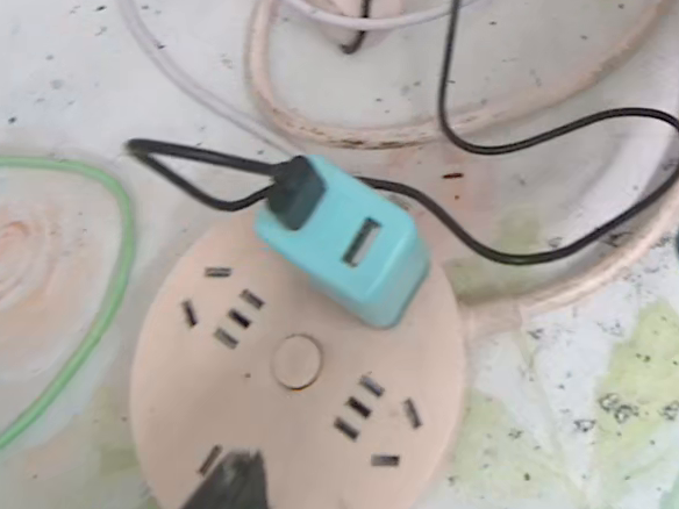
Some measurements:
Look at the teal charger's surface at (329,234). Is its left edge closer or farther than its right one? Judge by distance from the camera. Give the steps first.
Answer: Normal (right, down, forward): (-0.17, -0.23, -0.96)
Result: farther
